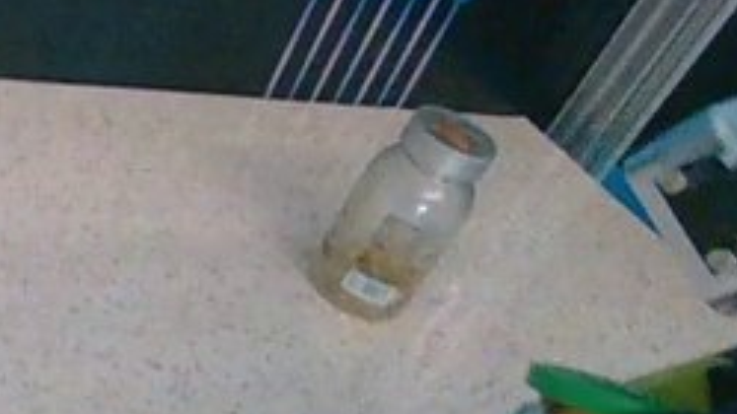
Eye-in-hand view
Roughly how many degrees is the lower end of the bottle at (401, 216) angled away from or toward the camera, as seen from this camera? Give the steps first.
Ends: lower (336, 307); upper (468, 120)
Axis, upper to lower (right, down, forward): x=-0.51, y=0.79, z=0.33
Result: away by 19°
